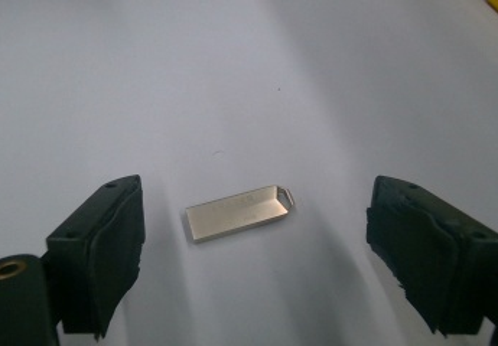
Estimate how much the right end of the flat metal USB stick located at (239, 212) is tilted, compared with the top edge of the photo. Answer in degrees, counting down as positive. -16
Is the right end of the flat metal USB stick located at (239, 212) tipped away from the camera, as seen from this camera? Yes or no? yes
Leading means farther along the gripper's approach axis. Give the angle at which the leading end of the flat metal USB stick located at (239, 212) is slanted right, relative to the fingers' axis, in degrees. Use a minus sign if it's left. 75
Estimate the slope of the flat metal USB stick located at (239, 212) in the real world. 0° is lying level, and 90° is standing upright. 1°
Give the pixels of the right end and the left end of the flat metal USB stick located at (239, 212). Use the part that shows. (292, 197) and (187, 227)
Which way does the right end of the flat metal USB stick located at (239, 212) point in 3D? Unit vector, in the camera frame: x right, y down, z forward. (0.94, -0.25, 0.25)
